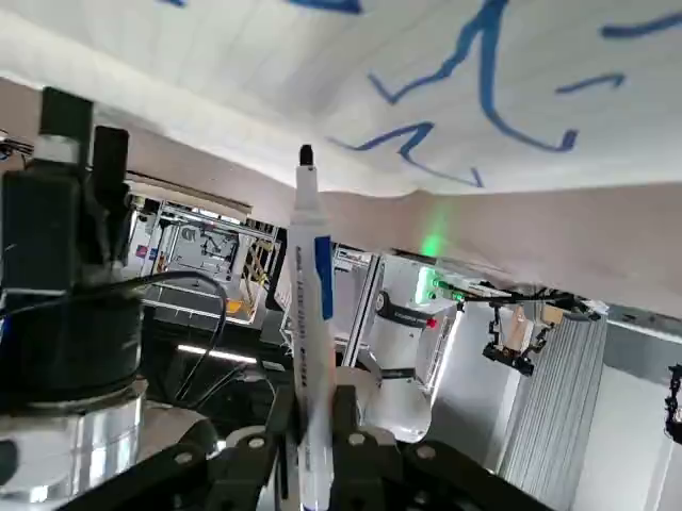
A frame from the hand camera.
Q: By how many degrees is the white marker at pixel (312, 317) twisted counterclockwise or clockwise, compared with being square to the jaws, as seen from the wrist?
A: 1 degree counterclockwise
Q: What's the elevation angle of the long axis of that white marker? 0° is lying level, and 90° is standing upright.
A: 73 degrees
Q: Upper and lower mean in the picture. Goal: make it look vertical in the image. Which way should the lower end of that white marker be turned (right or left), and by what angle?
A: turn it 2 degrees left
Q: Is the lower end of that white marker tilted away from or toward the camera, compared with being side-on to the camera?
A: away from the camera
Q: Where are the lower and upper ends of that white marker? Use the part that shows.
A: (318, 510) and (306, 145)
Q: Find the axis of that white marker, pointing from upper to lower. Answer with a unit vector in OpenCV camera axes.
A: [0.02, 0.99, 0.13]
